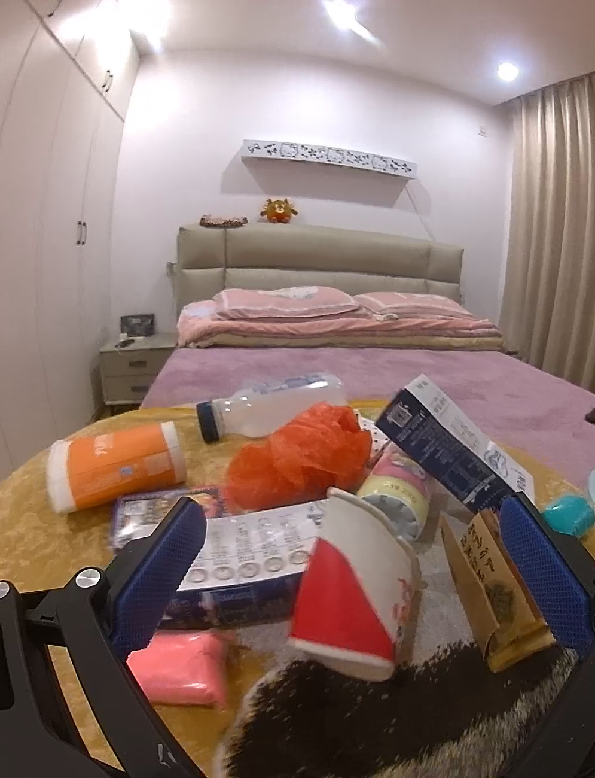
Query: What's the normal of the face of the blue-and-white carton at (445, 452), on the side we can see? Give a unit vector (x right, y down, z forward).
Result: [-0.51, 0.20, -0.84]
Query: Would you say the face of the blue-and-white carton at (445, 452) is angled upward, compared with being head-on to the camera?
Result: no
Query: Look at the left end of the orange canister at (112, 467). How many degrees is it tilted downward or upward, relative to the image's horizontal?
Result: 17 degrees down
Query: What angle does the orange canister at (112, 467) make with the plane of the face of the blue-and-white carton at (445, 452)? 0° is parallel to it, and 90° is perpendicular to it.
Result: 62 degrees
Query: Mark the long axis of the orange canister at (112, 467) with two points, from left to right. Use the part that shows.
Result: (44, 488) and (181, 447)
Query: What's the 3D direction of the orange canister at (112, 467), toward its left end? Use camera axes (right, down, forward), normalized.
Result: [-0.85, 0.22, -0.49]
